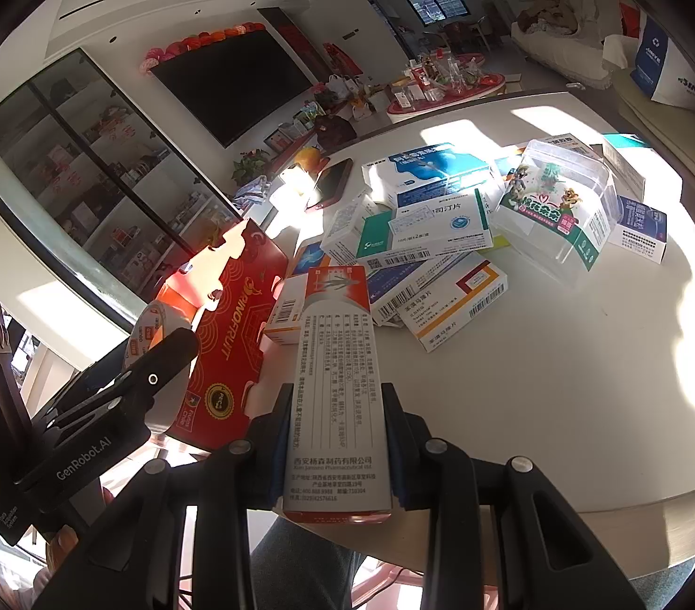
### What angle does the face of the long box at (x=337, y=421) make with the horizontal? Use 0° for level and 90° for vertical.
30°

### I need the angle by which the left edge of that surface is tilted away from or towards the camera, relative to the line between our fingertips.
away by 3°

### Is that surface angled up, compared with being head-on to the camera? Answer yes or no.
yes

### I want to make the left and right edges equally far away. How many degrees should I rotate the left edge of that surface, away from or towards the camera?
turn it towards the camera by 3°

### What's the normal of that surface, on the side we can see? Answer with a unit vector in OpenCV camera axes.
[-0.02, -0.75, -0.66]

